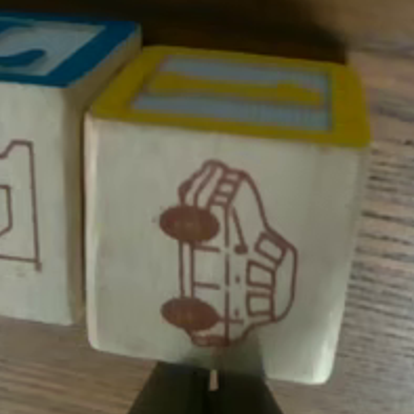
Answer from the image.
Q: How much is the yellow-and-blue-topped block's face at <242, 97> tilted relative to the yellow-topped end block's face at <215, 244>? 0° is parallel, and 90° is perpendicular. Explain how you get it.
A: Normal (right, down, forward): (0.06, -0.86, -0.50)
Other normal: (-0.14, 0.44, -0.89)
Result: 87°
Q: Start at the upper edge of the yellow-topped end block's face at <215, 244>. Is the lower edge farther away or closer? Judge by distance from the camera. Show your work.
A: Normal (right, down, forward): (-0.14, 0.44, -0.89)
Result: Farther away
